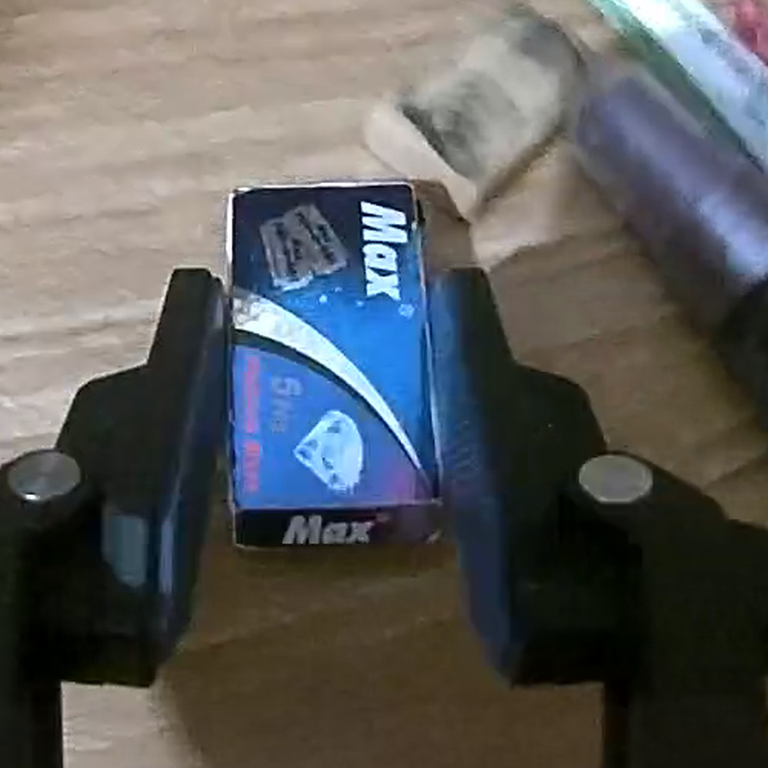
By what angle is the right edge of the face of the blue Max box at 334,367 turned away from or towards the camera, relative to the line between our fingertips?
0°

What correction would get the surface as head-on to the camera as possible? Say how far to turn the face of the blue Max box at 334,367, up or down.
turn it 19° down

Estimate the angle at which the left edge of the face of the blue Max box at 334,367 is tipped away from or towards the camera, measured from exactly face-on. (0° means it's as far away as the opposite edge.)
1° towards

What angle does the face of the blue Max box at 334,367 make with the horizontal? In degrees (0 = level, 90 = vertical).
4°

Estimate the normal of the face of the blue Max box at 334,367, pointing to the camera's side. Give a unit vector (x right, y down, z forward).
[0.06, -0.32, -0.95]

